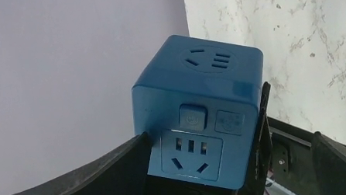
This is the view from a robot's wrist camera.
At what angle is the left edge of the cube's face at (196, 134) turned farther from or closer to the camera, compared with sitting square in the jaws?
7 degrees farther
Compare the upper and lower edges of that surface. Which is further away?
Lower
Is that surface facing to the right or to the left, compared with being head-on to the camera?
Left
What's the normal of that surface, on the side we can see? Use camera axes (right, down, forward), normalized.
(-0.27, 0.56, -0.78)
